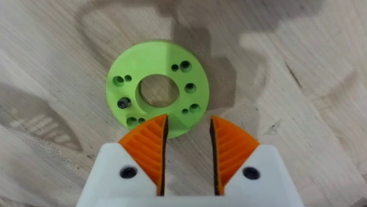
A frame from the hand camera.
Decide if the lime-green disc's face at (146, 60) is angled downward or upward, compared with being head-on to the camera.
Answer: down
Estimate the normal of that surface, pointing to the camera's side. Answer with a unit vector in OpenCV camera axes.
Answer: (0.03, 0.42, -0.91)
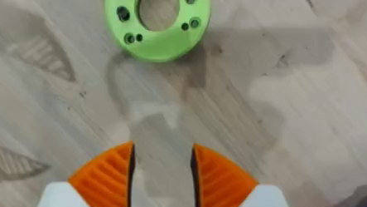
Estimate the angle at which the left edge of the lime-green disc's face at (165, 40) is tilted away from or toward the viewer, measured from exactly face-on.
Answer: away by 3°
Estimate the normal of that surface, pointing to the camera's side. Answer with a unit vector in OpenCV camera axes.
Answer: (0.01, 0.22, -0.98)
